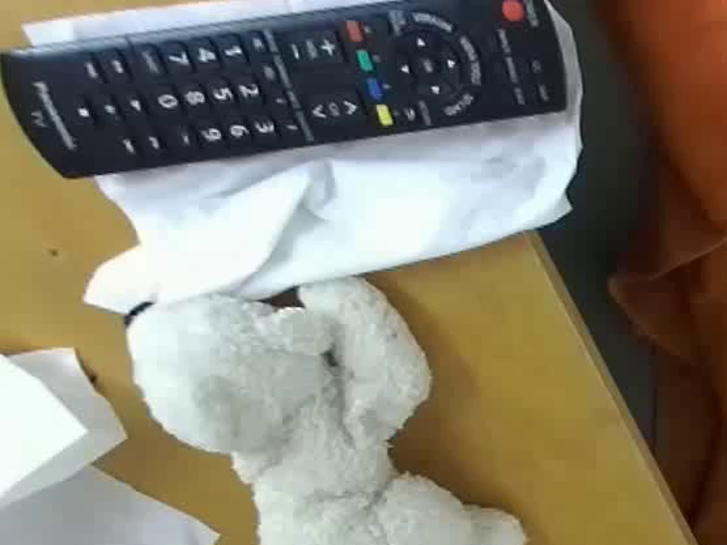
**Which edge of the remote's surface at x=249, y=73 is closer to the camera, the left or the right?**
the right edge

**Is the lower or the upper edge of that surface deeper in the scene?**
the lower edge

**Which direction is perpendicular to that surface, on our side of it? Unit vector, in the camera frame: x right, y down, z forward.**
x=-0.25, y=0.36, z=-0.90

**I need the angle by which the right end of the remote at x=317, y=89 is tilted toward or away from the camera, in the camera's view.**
toward the camera by 19°

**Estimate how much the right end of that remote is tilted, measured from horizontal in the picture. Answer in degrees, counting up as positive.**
5

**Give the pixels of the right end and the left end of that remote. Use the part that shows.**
x=564, y=69 and x=14, y=113

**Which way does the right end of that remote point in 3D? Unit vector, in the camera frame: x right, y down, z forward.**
x=0.94, y=-0.15, z=-0.32

